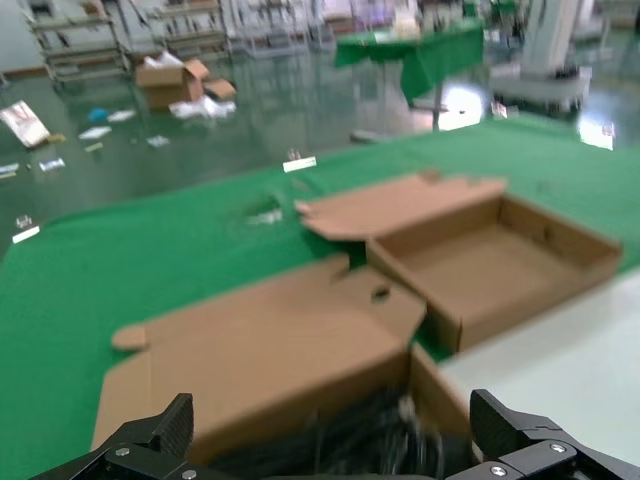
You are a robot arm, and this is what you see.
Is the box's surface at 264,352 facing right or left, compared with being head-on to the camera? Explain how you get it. Normal (right, down, forward): [-0.18, -0.91, -0.38]
Result: Left.
